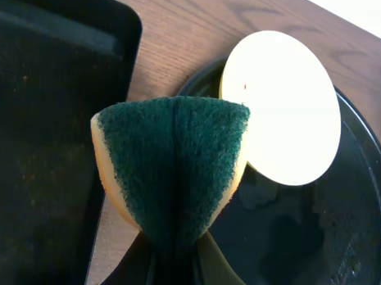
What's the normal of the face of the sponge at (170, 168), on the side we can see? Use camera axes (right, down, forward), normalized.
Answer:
[0.07, -0.23, -0.97]
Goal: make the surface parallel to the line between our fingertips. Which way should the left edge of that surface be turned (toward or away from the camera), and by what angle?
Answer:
0°.
